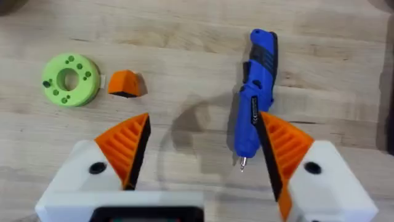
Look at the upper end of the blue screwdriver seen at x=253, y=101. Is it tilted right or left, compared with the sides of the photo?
Right.
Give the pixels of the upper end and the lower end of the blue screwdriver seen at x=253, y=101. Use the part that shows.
x=268, y=30 and x=238, y=170
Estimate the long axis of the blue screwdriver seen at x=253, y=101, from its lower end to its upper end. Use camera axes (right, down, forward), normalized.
[0.23, -0.97, 0.05]
